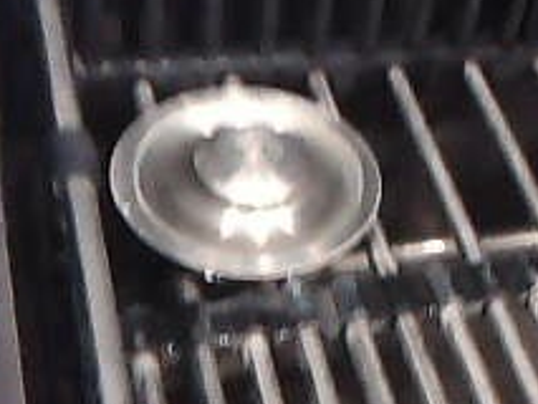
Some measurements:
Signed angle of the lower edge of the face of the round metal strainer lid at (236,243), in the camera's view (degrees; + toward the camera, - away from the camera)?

39

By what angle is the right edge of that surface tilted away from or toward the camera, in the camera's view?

4° away from the camera

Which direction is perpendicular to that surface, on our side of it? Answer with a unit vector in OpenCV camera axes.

(0.08, -0.65, -0.75)

